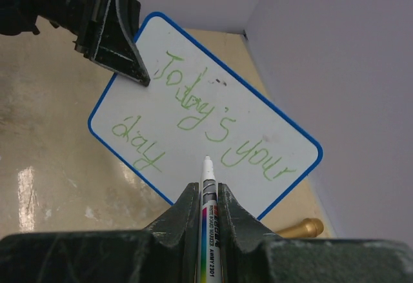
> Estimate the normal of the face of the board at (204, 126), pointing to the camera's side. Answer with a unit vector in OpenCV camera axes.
x=-0.27, y=0.12, z=-0.96
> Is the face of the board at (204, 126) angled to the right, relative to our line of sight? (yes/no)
no
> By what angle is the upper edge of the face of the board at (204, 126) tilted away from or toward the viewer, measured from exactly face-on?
4 degrees toward
